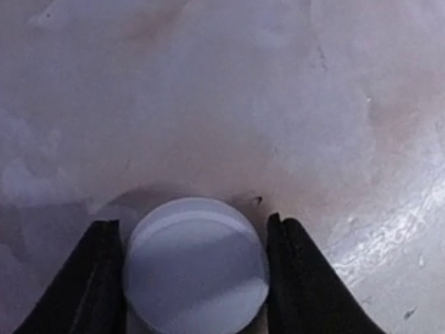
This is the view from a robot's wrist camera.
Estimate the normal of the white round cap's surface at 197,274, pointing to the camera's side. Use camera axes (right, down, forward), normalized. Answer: [0.05, 0.09, -0.99]
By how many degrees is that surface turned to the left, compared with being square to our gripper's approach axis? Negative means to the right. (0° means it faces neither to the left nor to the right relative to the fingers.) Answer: 0
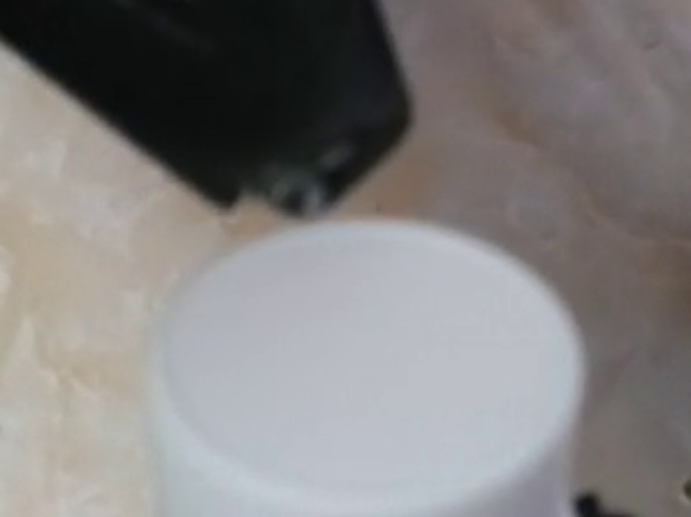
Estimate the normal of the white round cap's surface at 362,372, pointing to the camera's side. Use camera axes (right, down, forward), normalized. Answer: [0.03, -0.78, -0.62]
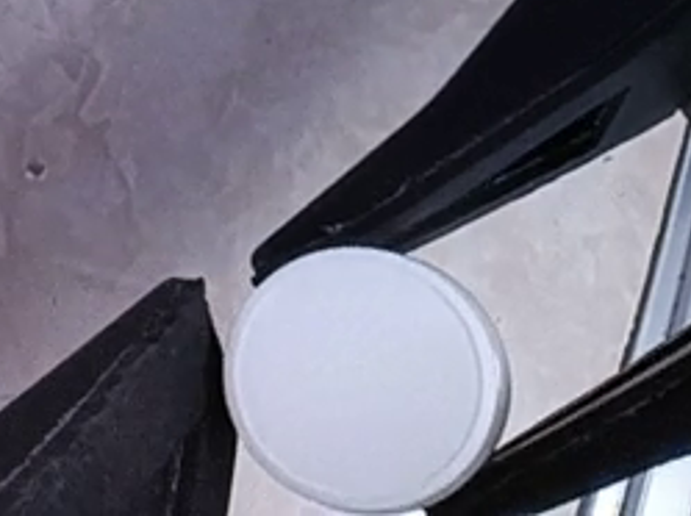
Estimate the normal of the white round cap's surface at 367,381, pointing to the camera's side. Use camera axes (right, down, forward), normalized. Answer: [-0.13, -0.18, -0.97]
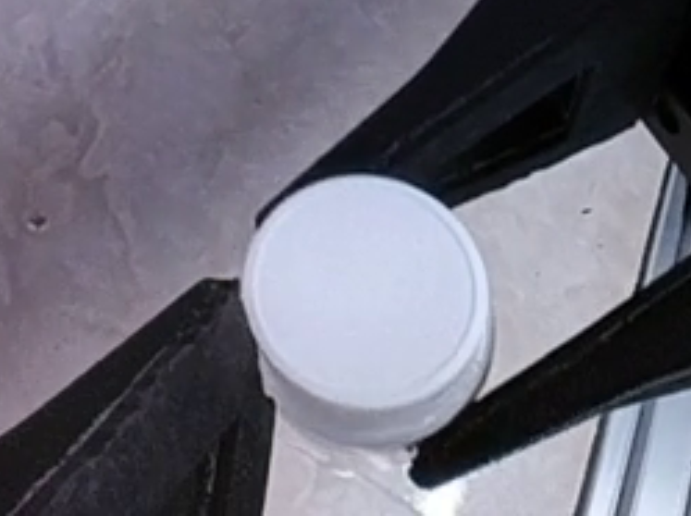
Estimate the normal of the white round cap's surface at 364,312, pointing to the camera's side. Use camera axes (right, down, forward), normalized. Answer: [-0.06, -0.27, -0.96]
